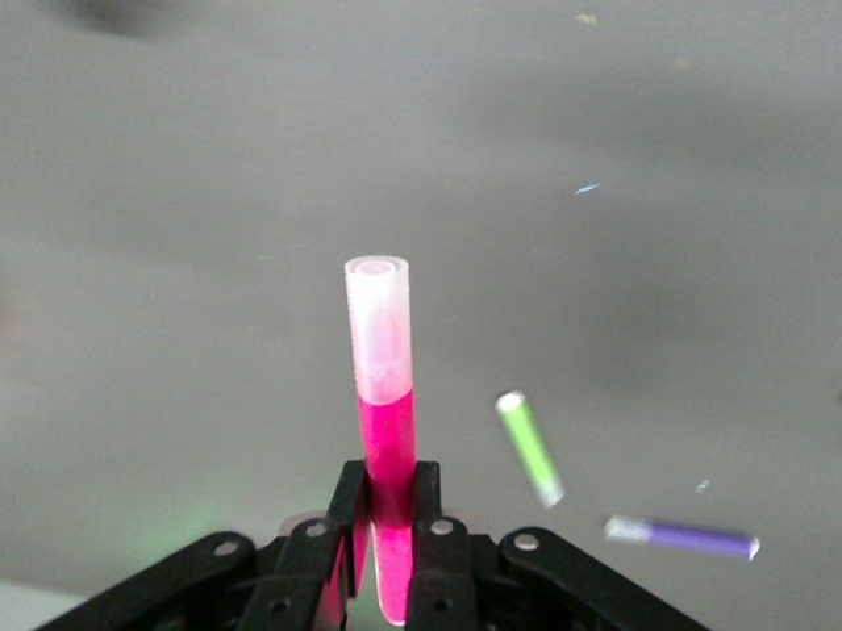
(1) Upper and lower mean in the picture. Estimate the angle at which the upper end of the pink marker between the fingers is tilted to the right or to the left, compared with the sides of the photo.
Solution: 4 degrees left.
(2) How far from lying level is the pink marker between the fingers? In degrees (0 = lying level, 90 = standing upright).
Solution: 11 degrees.
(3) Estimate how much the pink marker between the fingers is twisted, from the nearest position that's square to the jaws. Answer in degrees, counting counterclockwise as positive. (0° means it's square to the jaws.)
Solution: 0
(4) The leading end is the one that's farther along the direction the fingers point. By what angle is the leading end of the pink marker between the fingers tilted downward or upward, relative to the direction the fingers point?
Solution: 70 degrees down.
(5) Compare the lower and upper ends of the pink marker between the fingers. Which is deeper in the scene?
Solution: Lower.
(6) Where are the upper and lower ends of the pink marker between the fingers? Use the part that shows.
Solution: (376, 256) and (399, 622)
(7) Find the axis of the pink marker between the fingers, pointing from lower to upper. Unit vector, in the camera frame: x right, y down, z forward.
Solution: (-0.02, -0.91, -0.41)
